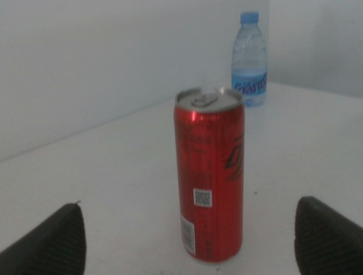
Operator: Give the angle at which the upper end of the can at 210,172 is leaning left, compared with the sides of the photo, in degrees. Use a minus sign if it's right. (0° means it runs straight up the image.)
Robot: 2
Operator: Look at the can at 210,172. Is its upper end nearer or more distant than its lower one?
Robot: nearer
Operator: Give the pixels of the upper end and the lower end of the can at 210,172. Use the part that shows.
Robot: 208,88 and 213,261
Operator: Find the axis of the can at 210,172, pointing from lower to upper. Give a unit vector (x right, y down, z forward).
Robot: [-0.06, -0.88, -0.48]
